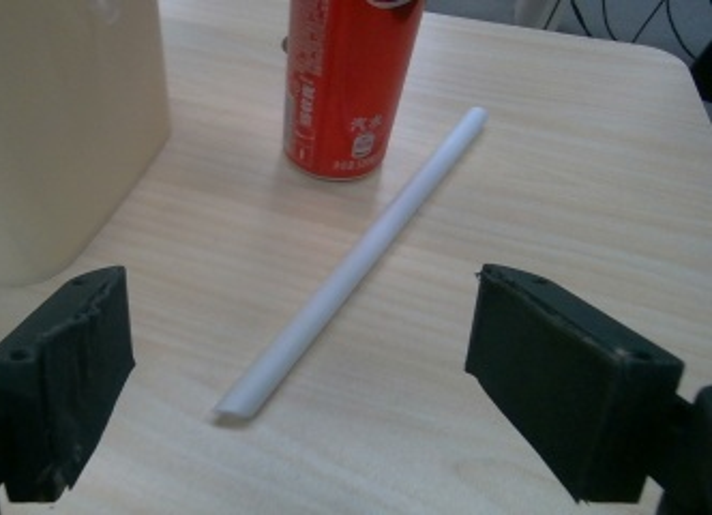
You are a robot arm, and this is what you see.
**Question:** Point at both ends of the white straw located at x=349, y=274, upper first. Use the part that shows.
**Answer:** x=484, y=110 and x=223, y=425

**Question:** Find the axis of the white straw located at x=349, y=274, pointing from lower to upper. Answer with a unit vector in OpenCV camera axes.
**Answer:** [0.51, -0.62, 0.60]

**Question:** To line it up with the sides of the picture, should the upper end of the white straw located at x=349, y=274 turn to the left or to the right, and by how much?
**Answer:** turn it to the left by 40 degrees

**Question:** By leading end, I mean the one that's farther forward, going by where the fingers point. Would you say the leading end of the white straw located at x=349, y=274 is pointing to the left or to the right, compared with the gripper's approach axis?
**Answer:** to the right

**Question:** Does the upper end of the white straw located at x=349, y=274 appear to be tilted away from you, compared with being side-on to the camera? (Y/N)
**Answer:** Y

